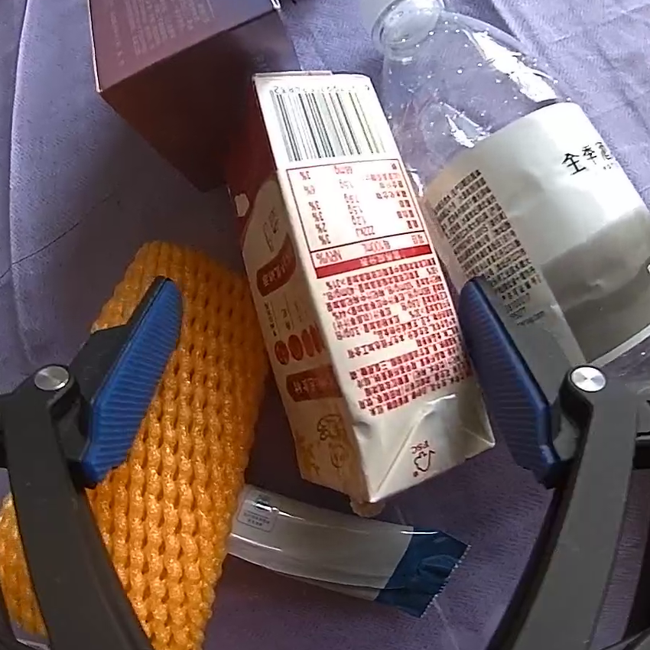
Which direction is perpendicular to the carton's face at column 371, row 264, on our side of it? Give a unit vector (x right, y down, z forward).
[0.21, -0.11, -0.97]
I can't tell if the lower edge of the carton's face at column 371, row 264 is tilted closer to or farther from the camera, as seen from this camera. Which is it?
Closer to the camera
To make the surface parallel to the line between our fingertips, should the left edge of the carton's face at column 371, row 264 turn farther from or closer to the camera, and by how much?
Turn it farther from the camera by 11 degrees
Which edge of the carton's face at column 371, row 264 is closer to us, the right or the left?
The left edge
